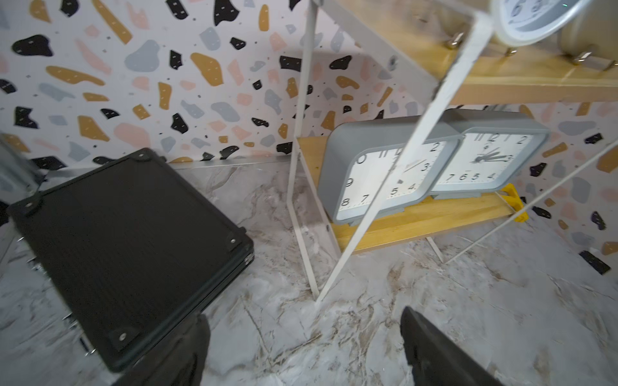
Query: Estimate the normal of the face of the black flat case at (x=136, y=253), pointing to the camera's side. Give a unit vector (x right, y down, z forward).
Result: (0.19, -0.67, -0.72)
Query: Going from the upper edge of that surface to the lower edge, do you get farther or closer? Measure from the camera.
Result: closer
